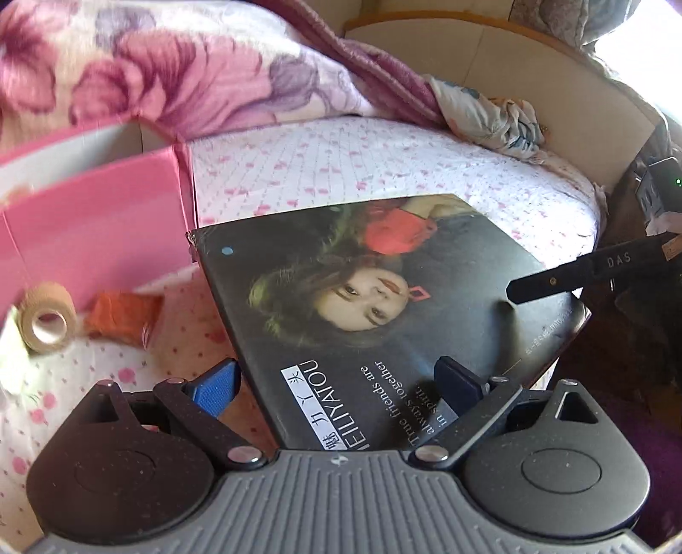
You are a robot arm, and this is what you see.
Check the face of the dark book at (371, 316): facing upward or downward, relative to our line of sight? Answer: Upward
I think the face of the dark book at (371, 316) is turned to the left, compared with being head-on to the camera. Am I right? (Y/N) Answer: N
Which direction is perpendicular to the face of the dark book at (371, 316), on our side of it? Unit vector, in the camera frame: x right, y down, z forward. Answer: x=0.18, y=-0.73, z=-0.66
